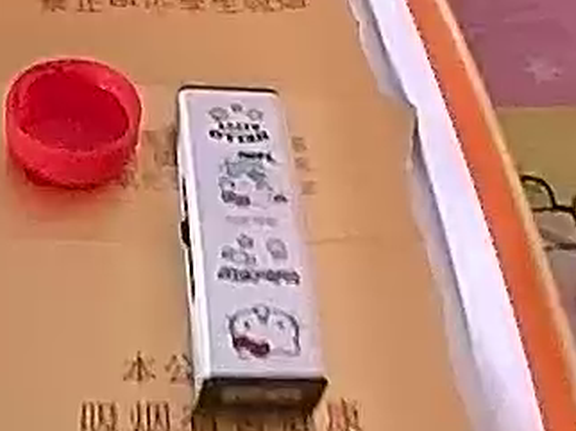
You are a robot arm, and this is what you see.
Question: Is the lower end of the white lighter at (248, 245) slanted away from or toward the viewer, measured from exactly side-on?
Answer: Toward the viewer.

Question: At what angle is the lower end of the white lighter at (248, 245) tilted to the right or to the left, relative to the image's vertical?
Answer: 6° to the right.

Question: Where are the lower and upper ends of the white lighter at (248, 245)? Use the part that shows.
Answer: (261, 411) and (229, 80)

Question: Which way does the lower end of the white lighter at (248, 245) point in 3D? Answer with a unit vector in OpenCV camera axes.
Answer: x=0.11, y=0.77, z=-0.63

